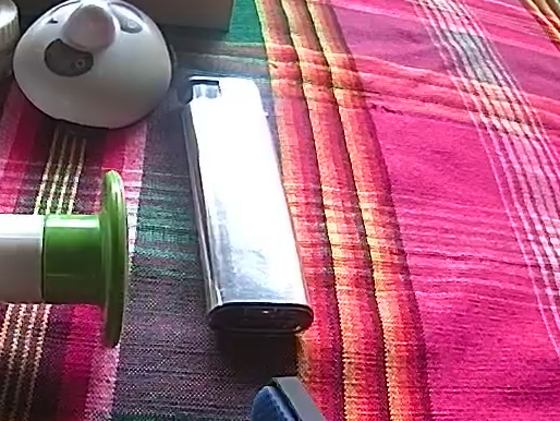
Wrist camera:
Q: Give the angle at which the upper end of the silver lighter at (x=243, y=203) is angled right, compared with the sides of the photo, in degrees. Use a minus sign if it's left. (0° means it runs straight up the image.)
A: -8
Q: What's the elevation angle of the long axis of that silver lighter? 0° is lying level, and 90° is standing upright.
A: 1°.
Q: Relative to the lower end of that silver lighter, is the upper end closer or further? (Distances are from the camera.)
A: Further.
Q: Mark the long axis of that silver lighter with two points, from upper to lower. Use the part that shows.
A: (x=220, y=70) and (x=260, y=338)
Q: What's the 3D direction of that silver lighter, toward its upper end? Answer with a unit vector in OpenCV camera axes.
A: (-0.15, -0.73, 0.66)
